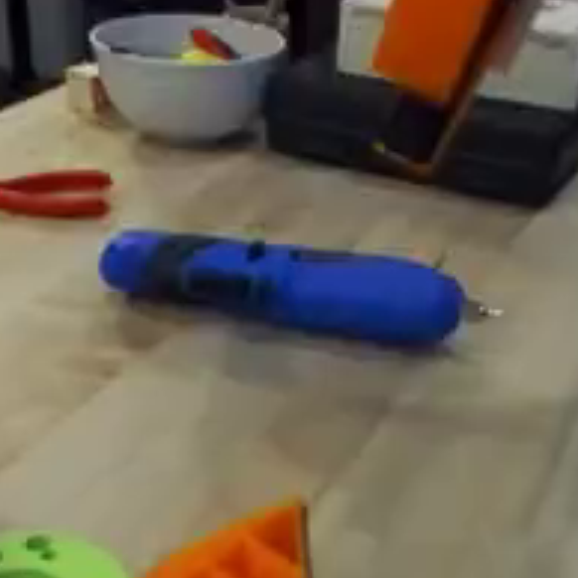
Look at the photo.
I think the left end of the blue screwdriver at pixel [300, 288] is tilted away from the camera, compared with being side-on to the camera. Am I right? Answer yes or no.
Yes.

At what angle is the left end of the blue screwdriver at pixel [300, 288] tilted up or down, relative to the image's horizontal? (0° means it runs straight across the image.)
Up by 10 degrees.

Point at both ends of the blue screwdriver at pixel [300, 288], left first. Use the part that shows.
[102, 254] and [494, 321]

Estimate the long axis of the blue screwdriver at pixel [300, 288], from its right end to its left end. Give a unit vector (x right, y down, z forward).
x=-0.95, y=-0.16, z=0.28

